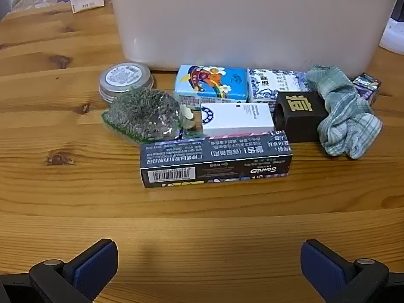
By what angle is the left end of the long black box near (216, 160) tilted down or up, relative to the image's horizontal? Down by 5°.
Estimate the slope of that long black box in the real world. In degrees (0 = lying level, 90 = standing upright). 0°.
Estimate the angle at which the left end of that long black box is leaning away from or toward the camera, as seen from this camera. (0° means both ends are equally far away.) Toward by 8°.
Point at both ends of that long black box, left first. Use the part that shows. (139, 167) and (292, 153)
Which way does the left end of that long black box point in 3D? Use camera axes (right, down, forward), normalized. x=-0.99, y=0.09, z=-0.09
